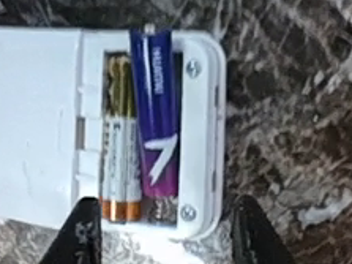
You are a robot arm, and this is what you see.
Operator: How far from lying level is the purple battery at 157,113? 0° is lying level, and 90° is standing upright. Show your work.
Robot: Ends: upper 152,29; lower 163,197
Axis, lower to upper (right, down, forward): [-0.07, -0.98, -0.20]
Up: [-0.30, 0.08, -0.95]
Result: 7°
